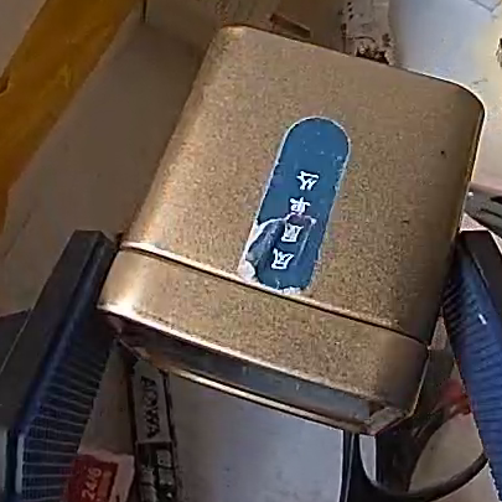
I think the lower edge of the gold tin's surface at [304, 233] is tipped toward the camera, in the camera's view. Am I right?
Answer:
Yes.
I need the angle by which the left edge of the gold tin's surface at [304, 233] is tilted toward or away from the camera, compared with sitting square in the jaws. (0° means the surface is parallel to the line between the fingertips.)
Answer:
0 degrees.
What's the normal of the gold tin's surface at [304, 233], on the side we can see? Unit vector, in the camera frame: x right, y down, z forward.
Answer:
(-0.02, -0.30, -0.95)
